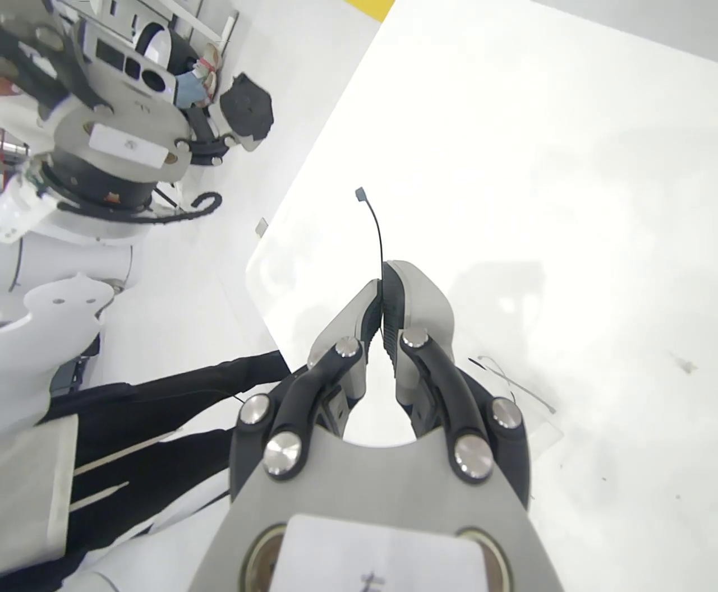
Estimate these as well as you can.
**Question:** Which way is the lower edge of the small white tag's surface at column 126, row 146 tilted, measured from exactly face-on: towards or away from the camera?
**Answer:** away

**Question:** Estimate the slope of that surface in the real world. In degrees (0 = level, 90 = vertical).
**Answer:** 89°

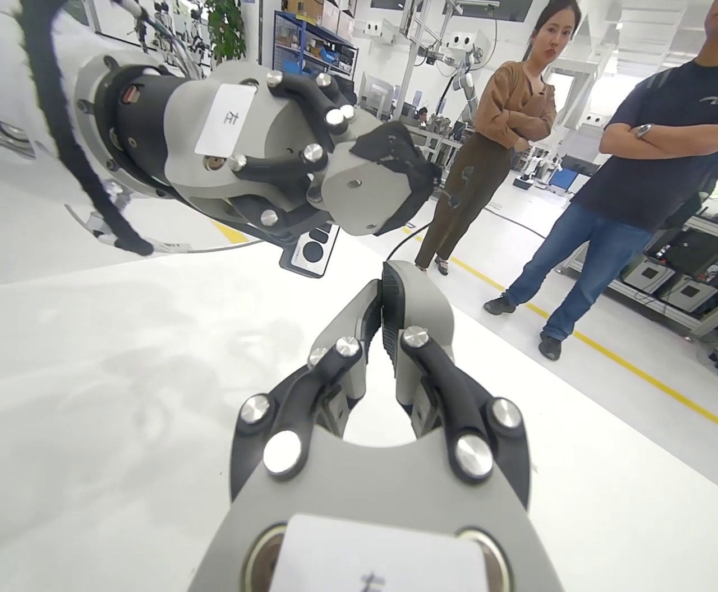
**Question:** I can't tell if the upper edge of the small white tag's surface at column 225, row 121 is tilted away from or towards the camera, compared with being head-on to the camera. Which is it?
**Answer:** away

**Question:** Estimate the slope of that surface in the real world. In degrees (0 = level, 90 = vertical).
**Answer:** 49°

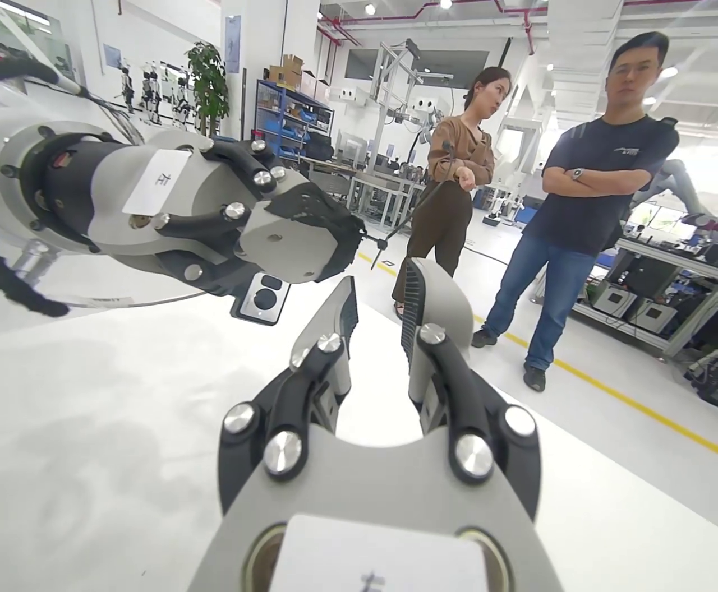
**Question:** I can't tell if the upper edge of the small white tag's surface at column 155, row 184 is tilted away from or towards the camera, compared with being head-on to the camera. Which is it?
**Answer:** away

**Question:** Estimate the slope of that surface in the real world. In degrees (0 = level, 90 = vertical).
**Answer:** 48°

